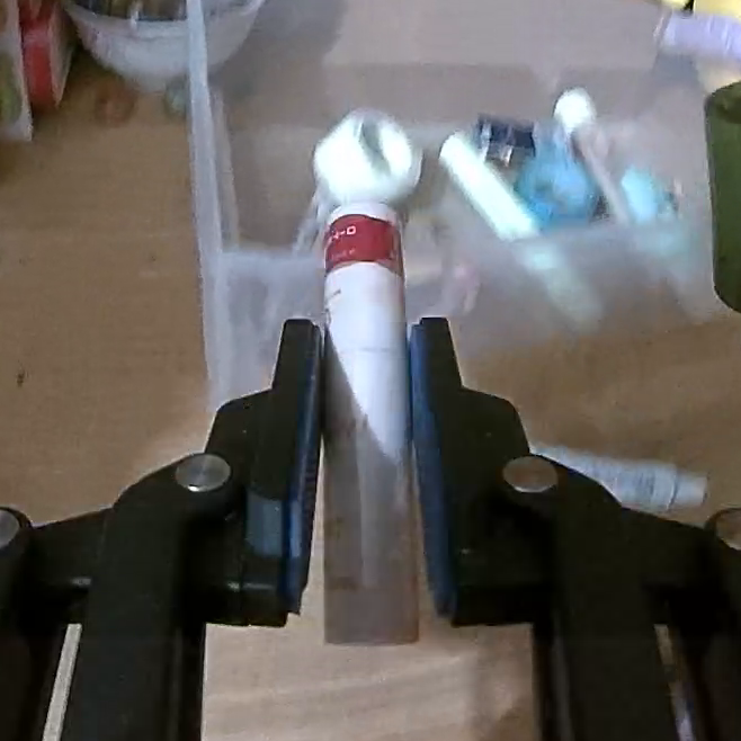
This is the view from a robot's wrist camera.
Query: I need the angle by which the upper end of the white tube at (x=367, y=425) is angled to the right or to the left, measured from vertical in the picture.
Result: 3 deg left
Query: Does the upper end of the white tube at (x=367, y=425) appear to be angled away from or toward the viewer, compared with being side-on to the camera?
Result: away
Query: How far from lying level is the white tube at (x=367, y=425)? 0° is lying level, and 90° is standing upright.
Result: 14 deg
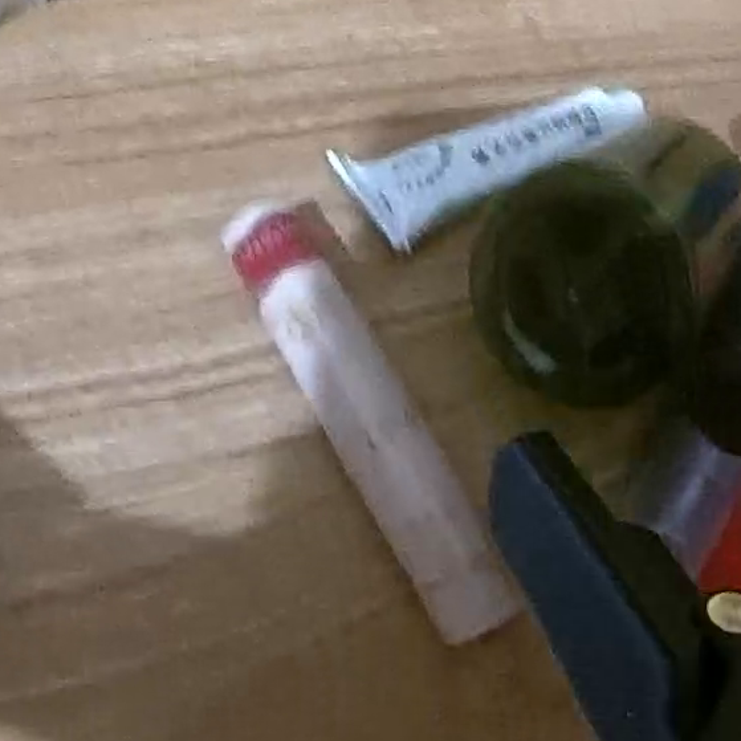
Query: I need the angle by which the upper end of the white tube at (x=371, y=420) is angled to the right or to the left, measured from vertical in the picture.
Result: 30 deg left
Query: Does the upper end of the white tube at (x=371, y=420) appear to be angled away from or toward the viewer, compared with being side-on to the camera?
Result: away
